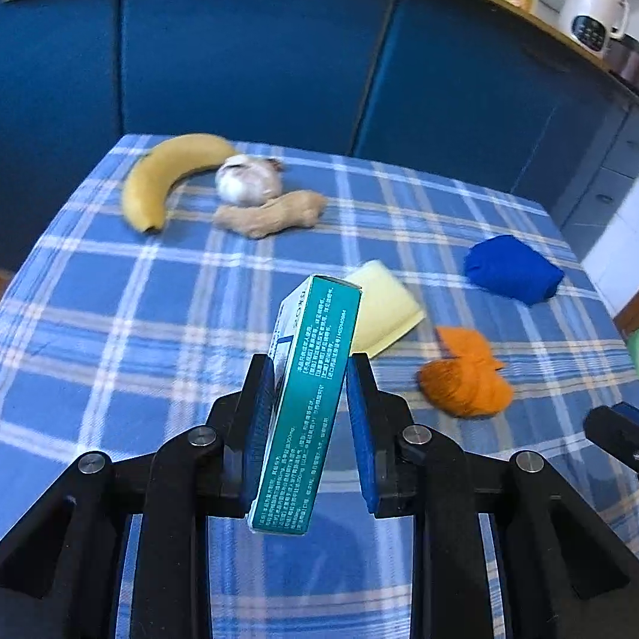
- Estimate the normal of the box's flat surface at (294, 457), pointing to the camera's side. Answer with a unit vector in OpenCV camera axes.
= [0.25, -0.14, -0.96]
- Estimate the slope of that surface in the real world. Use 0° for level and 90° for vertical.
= 29°
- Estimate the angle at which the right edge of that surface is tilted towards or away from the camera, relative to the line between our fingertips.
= 12° away
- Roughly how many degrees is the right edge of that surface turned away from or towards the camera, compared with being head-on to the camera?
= 11° away
